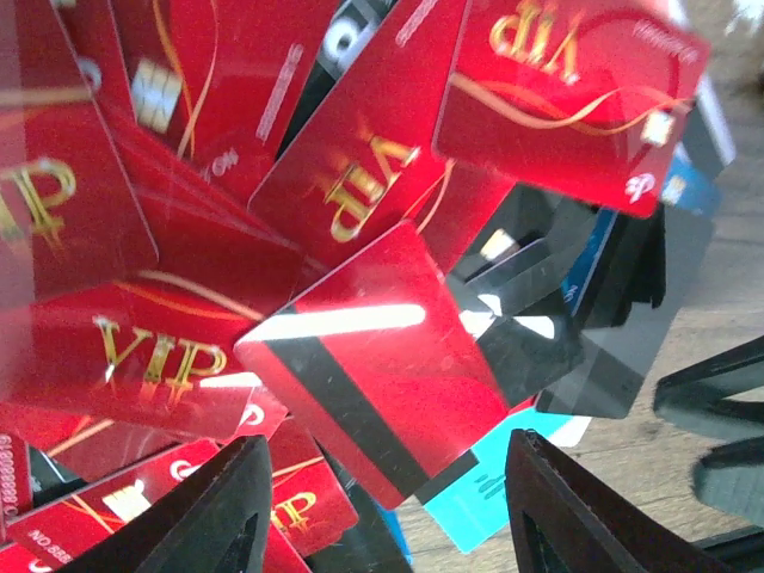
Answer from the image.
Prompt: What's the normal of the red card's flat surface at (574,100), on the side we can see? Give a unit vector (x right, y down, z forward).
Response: (0.38, 0.30, -0.87)

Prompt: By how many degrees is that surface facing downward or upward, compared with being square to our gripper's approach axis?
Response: 5° upward

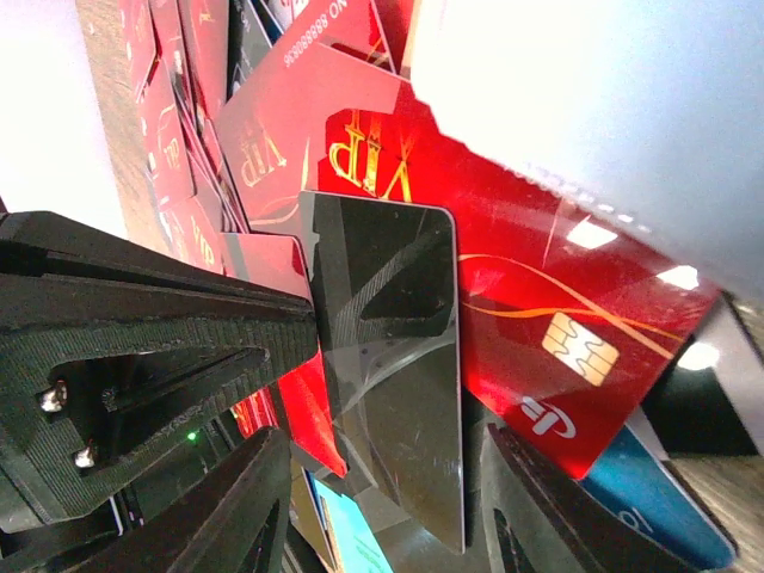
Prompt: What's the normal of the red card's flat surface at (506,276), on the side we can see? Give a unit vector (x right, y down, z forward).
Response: (-0.76, 0.29, -0.57)

